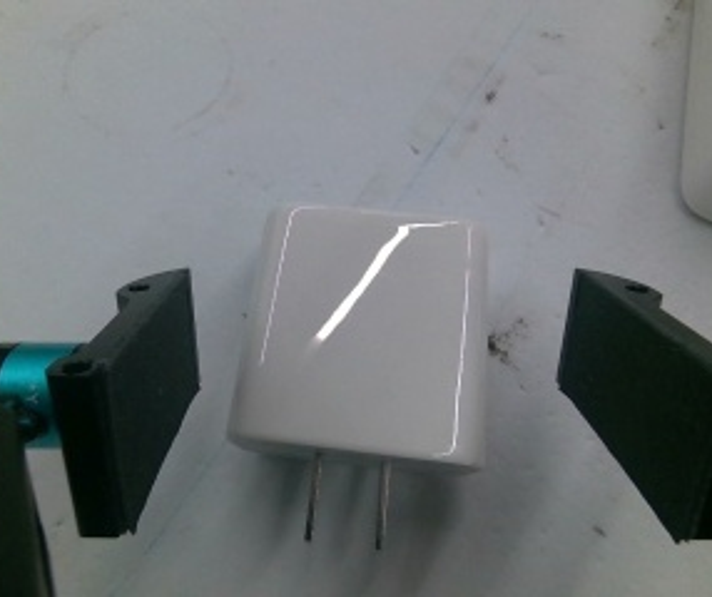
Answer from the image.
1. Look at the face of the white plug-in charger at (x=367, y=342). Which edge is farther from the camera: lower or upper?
The upper edge
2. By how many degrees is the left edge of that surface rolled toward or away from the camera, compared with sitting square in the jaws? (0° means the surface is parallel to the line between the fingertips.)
Away from the camera by 1 deg
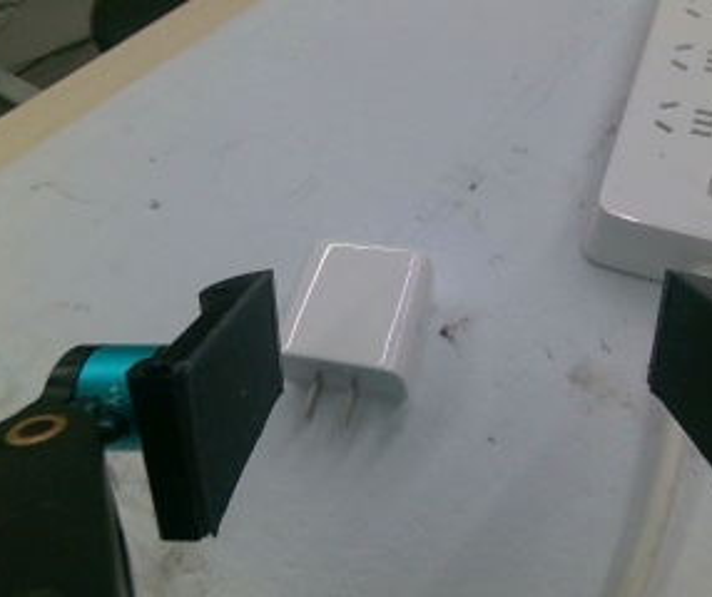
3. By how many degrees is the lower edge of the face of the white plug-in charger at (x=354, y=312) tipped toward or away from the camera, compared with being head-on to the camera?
Toward the camera by 32 deg
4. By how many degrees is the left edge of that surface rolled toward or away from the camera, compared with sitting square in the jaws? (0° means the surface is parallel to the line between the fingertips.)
Away from the camera by 5 deg
